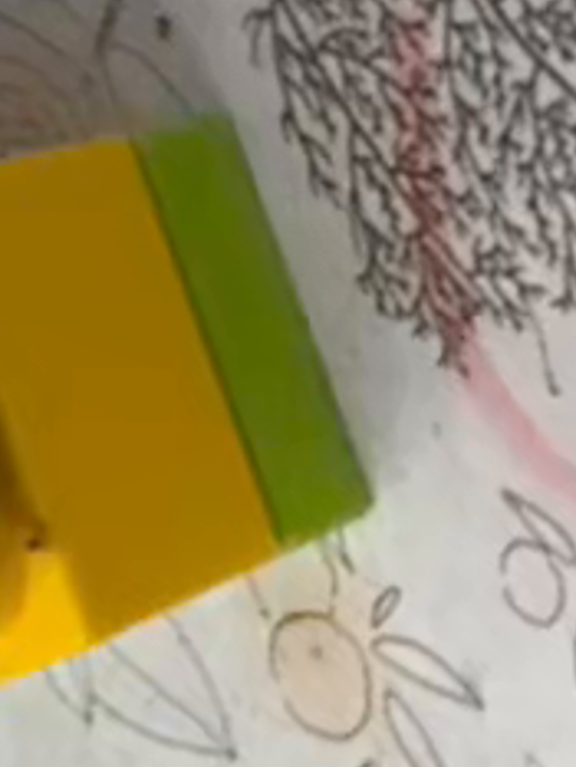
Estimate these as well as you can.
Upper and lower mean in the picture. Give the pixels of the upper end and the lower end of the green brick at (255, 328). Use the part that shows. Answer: (176, 123) and (333, 533)
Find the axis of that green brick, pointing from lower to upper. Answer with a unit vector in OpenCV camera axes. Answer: [-0.38, -0.92, 0.02]
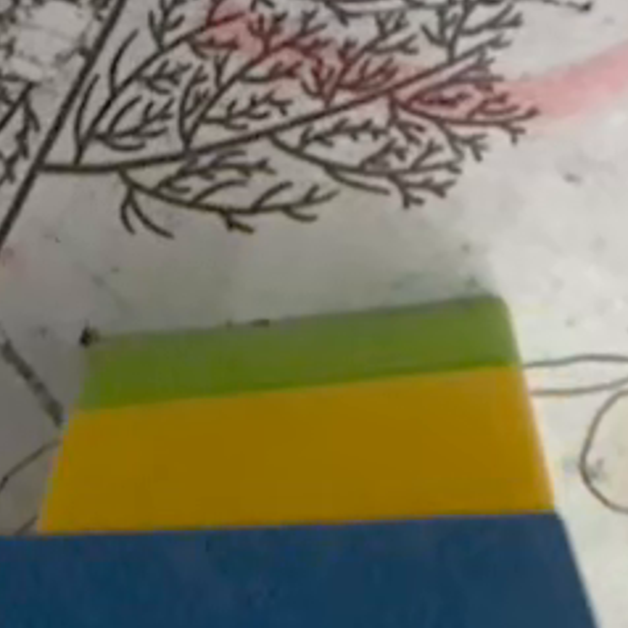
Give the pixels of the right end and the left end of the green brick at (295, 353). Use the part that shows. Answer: (512, 329) and (78, 378)
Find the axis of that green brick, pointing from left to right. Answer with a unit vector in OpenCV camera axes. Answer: [0.99, -0.11, 0.03]
